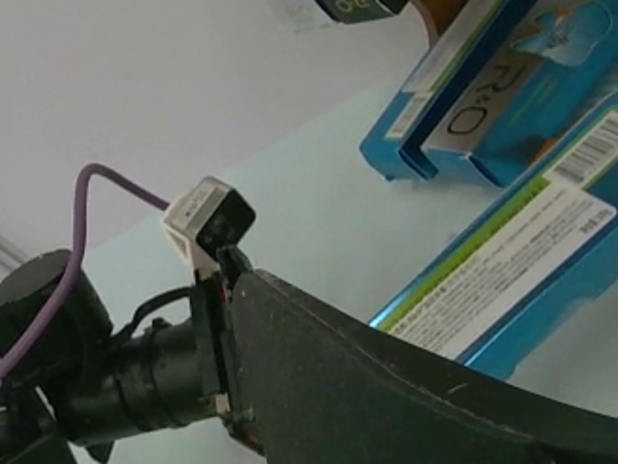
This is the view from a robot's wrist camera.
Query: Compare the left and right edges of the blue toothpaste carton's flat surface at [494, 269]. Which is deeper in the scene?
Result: Left
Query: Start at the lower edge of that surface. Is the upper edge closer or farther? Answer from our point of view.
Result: Farther
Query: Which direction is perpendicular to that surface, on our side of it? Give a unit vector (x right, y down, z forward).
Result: x=-0.44, y=-0.48, z=-0.76
